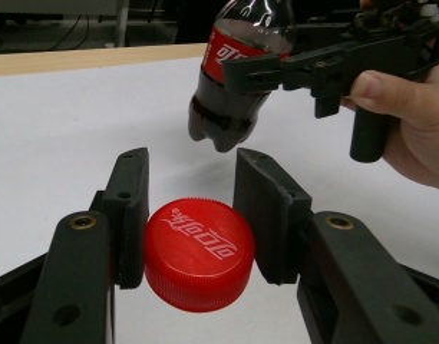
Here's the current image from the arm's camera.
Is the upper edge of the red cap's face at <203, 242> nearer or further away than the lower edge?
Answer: further away
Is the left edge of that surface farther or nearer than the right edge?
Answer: nearer
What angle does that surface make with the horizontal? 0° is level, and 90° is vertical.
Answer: 11 degrees
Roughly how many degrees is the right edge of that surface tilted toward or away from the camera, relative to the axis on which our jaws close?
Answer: 3 degrees away
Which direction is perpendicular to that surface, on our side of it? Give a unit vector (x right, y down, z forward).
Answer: [0.15, -0.78, -0.61]
